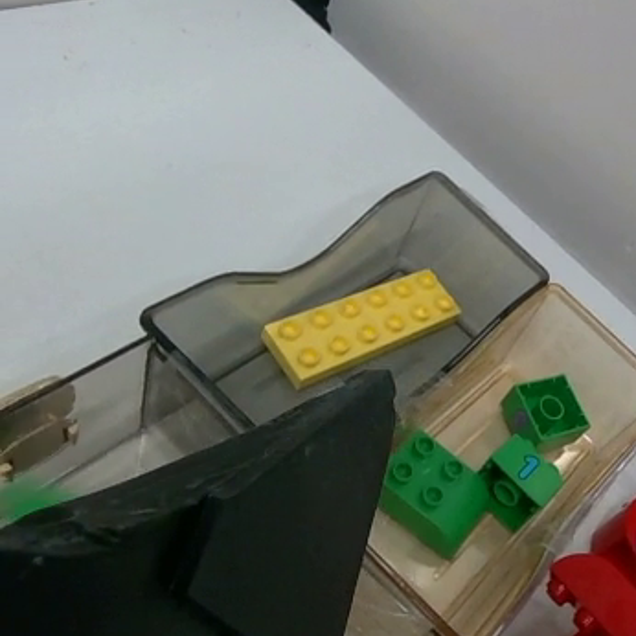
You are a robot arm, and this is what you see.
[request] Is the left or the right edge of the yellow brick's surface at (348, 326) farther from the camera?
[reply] right
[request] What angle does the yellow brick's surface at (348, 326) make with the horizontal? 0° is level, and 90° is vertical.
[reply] 3°
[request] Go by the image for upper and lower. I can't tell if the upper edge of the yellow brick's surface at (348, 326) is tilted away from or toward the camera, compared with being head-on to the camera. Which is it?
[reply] away
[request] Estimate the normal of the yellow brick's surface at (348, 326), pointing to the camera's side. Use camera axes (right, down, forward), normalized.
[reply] x=0.24, y=-0.53, z=-0.82
